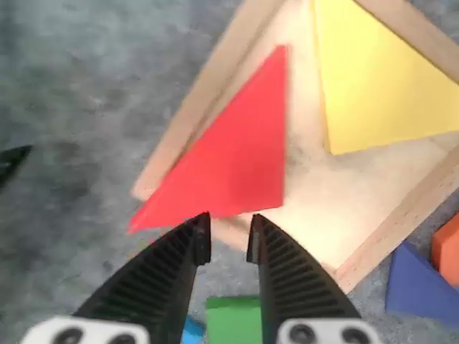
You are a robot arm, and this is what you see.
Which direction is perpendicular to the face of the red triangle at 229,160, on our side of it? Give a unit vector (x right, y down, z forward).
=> [0.02, 0.43, -0.90]
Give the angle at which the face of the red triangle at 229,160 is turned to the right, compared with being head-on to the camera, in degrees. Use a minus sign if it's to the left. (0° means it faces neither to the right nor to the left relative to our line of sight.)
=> 1
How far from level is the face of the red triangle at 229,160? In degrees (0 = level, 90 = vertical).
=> 4 degrees.
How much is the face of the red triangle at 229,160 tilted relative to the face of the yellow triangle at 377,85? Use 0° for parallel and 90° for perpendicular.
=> 3 degrees.
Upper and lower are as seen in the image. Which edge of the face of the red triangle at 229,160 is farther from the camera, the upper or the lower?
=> The lower edge.
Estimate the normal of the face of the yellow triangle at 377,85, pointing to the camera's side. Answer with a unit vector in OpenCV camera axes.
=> [-0.01, 0.40, -0.91]
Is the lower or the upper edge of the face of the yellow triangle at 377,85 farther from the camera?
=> The lower edge.
